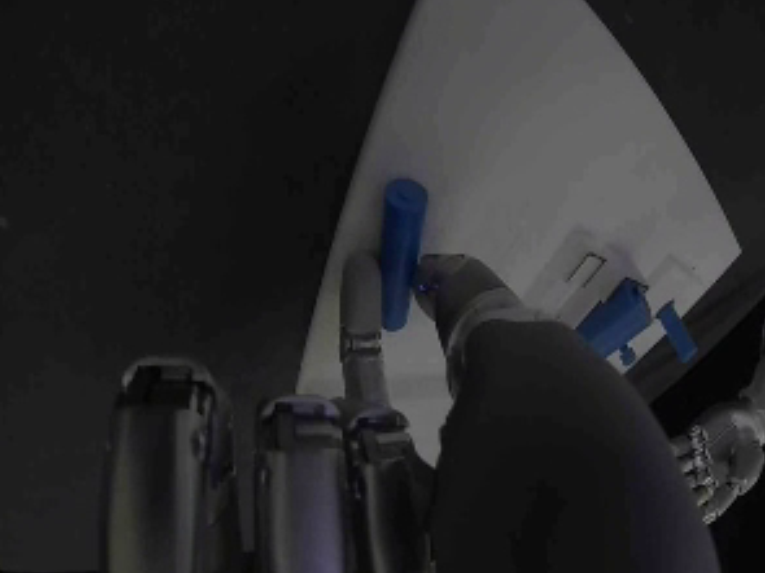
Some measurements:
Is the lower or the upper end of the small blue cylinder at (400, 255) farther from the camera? Lower
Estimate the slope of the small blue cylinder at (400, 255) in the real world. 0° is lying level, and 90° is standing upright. 1°
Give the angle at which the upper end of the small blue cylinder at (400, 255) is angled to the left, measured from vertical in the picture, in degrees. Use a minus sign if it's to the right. -6
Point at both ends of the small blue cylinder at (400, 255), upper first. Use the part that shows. (408, 178) and (392, 331)
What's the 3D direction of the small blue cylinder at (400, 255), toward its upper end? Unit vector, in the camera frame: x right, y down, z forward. [0.06, -0.73, -0.68]
